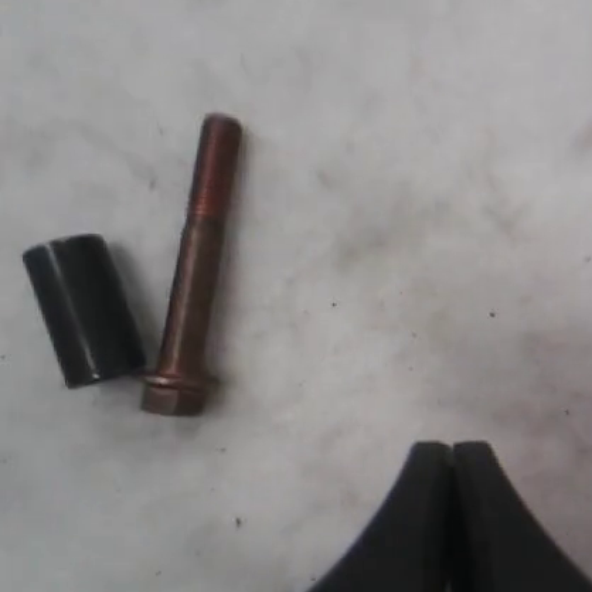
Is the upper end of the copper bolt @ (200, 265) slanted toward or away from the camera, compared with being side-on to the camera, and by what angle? Away by 9°.
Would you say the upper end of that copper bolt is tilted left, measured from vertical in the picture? No.
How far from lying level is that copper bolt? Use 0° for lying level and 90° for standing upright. 8°.
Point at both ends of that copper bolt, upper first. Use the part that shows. (227, 116) and (172, 415)
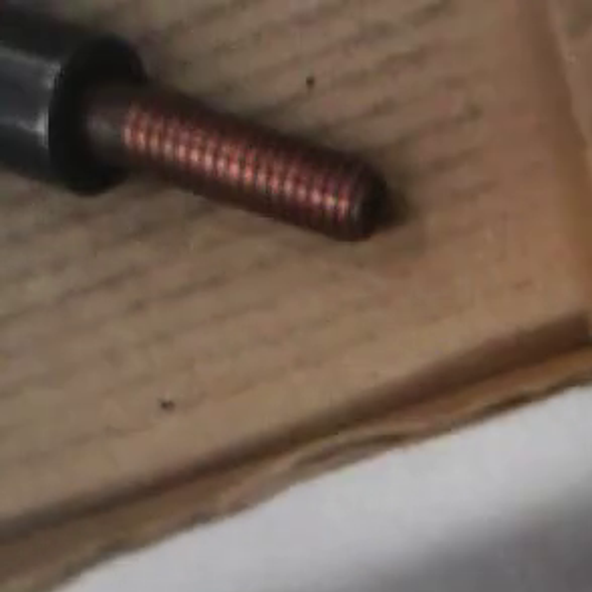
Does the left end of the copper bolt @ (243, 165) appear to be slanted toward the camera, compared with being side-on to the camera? No.
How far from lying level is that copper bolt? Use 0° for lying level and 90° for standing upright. 1°.
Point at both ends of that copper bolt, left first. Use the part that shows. (83, 106) and (384, 217)
